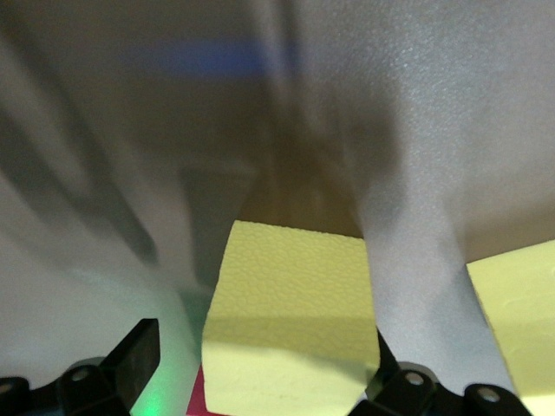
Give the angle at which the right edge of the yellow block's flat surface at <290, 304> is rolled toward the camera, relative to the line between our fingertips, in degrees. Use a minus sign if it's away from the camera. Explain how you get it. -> Normal (right, down, forward): [0.07, -0.76, -0.64]
Line between the fingertips: [1.00, -0.02, -0.01]
Result: -6
